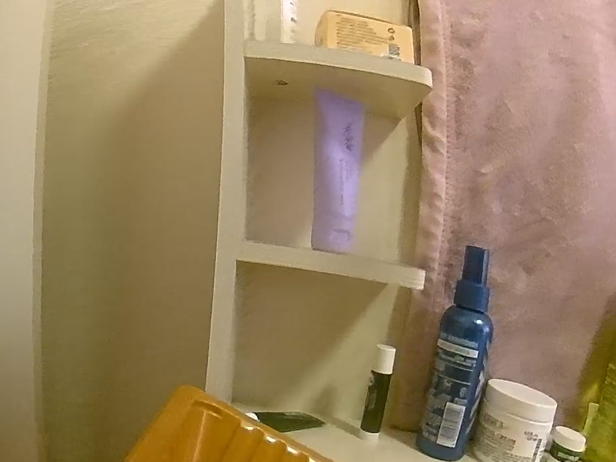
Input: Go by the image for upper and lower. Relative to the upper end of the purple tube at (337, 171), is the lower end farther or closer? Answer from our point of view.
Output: Closer
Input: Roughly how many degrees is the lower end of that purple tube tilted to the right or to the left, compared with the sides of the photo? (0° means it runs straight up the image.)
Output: 1 degree to the left
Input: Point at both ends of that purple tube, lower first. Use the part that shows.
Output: (334, 251) and (336, 90)
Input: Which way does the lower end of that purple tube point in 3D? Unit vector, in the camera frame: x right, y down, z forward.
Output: (-0.08, 0.99, -0.07)
